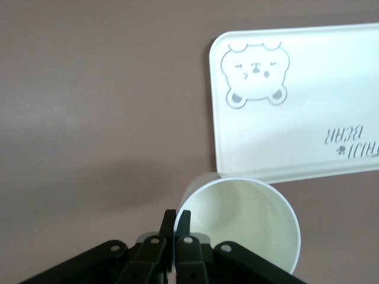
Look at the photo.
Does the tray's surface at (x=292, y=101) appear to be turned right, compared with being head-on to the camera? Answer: yes
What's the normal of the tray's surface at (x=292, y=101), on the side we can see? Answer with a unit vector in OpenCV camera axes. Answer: x=0.11, y=0.15, z=-0.98
